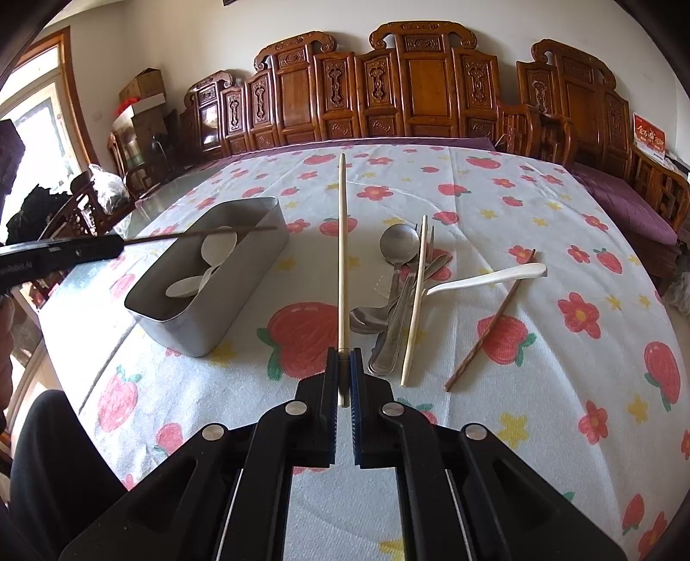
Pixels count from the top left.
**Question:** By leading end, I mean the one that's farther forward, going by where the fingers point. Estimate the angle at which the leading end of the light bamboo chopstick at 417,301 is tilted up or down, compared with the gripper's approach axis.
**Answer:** Up by 39 degrees

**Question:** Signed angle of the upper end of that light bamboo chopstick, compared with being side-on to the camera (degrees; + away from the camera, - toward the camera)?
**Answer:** 41

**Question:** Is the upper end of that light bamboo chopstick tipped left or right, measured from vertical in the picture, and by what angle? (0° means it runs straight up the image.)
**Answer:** Right by 7 degrees

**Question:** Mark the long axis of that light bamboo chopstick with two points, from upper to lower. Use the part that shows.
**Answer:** 425,215 and 403,386

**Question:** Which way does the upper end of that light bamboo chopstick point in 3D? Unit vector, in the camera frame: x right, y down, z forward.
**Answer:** (0.26, -0.75, 0.61)

